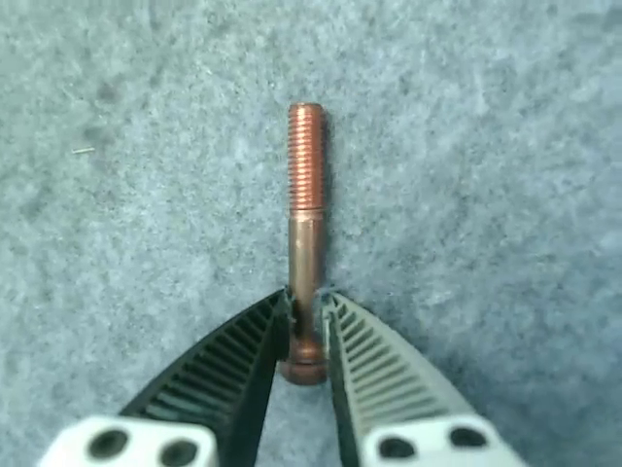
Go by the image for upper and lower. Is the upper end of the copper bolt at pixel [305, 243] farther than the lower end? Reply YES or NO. NO
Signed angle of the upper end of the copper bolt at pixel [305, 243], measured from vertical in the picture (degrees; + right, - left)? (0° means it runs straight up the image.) 1
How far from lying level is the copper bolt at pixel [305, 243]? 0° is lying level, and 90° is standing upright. 6 degrees
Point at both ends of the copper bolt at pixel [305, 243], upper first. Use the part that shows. [307, 103] and [304, 384]
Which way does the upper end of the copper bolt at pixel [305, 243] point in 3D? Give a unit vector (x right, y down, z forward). x=0.01, y=-0.99, z=-0.11
